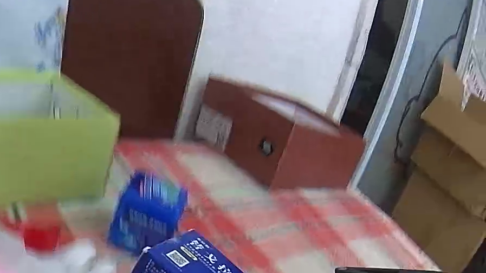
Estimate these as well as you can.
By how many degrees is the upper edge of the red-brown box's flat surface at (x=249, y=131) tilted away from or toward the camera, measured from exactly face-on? away from the camera by 3 deg
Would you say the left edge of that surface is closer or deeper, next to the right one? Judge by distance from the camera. deeper
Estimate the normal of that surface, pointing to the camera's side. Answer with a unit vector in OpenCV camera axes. x=-0.62, y=-0.04, z=-0.78
